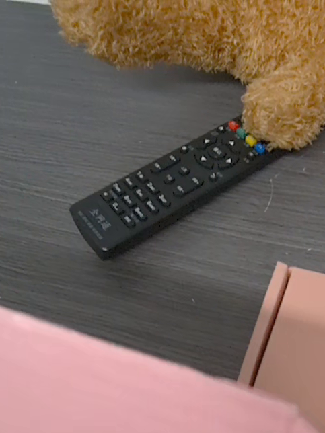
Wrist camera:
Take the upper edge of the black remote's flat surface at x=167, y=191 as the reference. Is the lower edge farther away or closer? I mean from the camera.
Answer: Closer
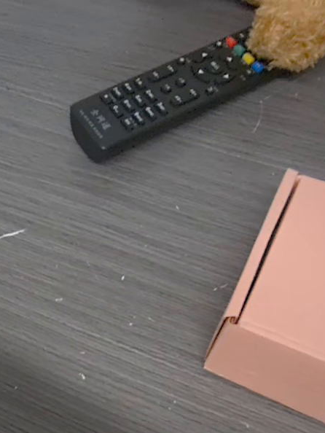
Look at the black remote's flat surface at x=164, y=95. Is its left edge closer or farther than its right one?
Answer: Closer
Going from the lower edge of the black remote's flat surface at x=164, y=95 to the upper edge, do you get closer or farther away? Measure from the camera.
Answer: Farther away
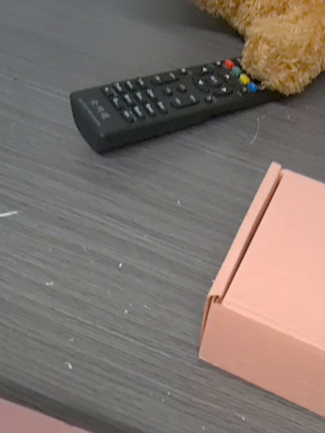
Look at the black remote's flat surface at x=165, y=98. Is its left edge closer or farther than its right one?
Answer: Closer
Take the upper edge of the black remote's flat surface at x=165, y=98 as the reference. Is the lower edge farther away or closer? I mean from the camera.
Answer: Closer
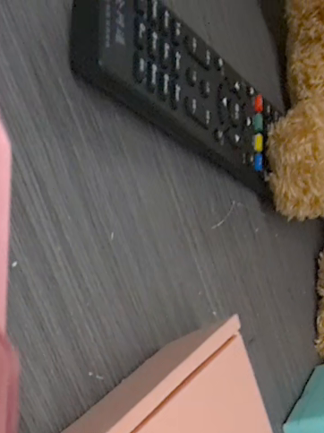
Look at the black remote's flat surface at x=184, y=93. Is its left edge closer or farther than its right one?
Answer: Closer
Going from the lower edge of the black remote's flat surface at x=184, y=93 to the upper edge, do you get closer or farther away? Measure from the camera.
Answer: Farther away
